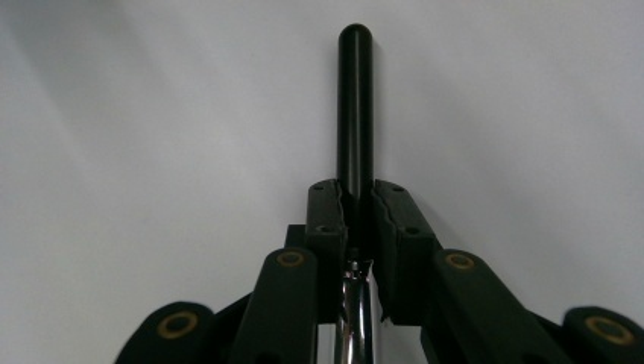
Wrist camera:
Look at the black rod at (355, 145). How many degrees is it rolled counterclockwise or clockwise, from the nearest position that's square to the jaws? CCW by 1°.
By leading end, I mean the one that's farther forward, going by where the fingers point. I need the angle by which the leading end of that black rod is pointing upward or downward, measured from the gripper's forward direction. Up by 67°.
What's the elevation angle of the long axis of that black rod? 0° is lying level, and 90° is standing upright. 2°.
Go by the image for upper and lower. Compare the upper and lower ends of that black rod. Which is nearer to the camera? Lower.
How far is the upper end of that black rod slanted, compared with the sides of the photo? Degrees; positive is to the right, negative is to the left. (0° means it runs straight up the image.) -1
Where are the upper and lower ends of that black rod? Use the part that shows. (354, 24) and (357, 257)
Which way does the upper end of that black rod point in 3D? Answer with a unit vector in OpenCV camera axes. (0.00, -1.00, 0.09)
